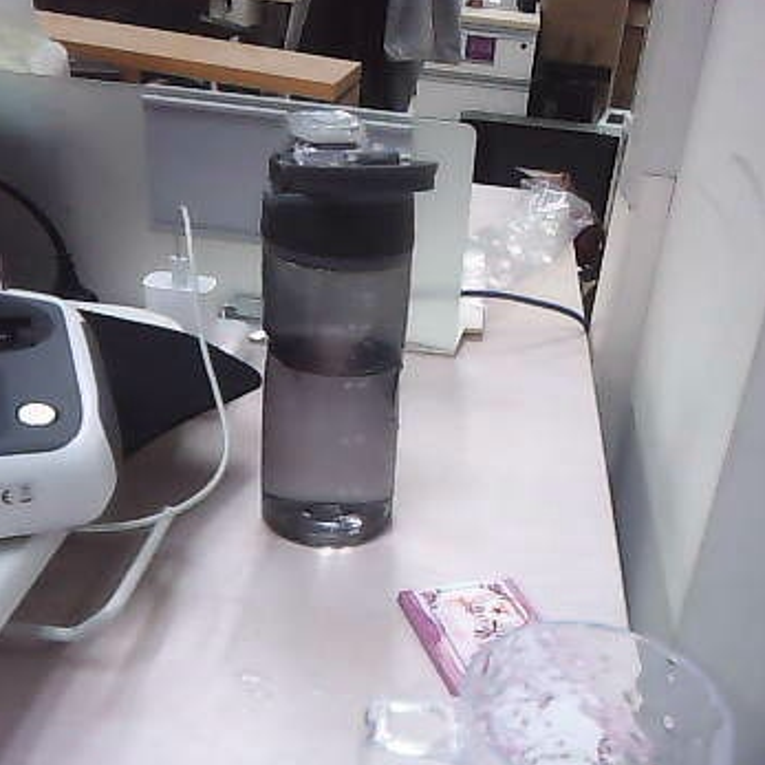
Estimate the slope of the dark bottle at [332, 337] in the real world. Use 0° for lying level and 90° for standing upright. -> 89 deg
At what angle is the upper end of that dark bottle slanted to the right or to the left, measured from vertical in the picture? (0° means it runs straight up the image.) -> 3 deg right
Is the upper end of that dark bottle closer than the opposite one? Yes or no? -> yes
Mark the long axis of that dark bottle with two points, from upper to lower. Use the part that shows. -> [342, 111] and [322, 546]
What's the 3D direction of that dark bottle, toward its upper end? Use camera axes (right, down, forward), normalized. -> (0.07, -0.92, -0.38)
